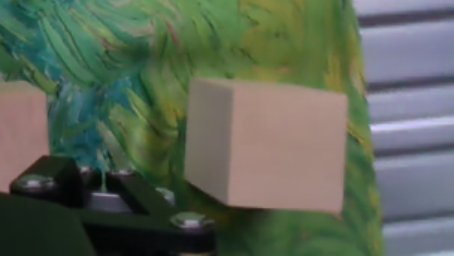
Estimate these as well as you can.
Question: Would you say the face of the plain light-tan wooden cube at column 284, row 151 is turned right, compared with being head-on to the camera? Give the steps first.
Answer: Normal (right, down, forward): (0.43, 0.12, -0.90)
Result: Yes

